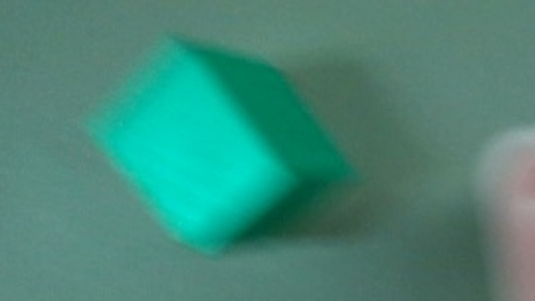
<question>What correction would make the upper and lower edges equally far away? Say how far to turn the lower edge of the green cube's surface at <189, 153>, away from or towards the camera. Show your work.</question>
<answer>Normal (right, down, forward): (-0.51, 0.05, -0.86)
Result: Turn it towards the camera by 4°</answer>
